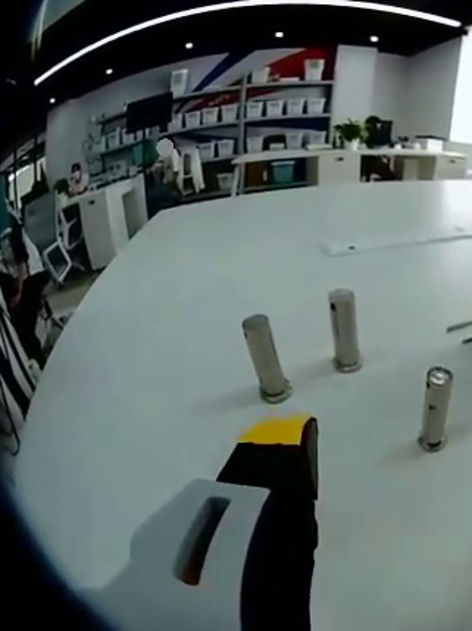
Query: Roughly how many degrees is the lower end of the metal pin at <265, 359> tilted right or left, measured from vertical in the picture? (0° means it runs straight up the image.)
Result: right by 17 deg
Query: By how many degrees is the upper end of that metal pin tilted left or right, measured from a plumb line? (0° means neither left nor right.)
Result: left by 1 deg
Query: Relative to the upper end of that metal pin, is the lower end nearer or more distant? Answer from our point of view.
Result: more distant
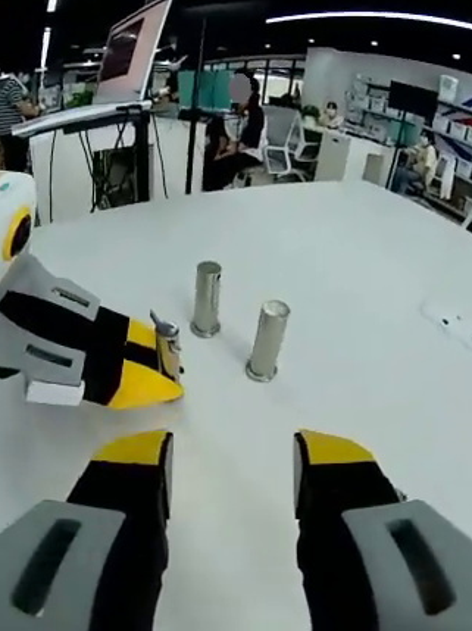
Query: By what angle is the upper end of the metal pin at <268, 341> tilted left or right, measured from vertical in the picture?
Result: right by 14 deg
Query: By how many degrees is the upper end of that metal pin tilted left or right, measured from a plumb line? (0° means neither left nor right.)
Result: 0 deg
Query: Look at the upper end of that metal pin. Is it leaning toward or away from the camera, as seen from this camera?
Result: toward
